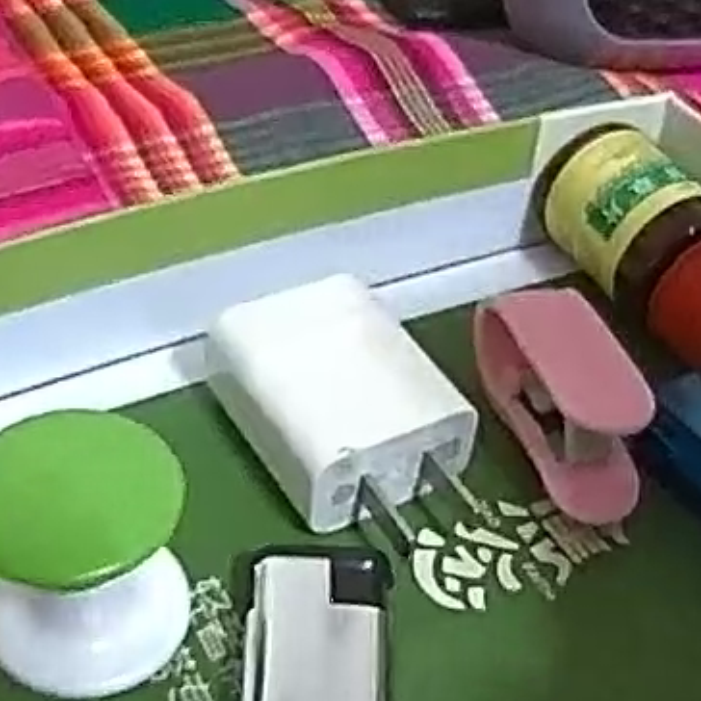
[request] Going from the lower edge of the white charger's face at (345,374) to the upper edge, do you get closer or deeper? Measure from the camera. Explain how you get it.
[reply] Normal (right, down, forward): (0.10, -0.72, -0.68)
Result: Deeper
